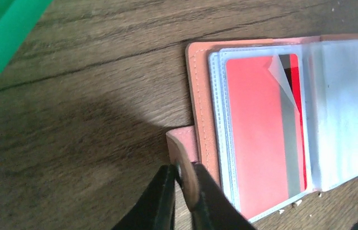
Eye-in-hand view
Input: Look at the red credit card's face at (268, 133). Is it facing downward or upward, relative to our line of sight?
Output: Downward.
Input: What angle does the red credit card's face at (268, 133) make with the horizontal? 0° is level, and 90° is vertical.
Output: 1°.
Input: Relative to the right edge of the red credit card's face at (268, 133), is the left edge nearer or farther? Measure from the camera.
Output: Nearer.
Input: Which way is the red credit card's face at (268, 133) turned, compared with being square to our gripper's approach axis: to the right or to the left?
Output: To the right.
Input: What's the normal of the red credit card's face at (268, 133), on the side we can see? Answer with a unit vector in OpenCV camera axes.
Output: (0.40, 0.08, -0.91)
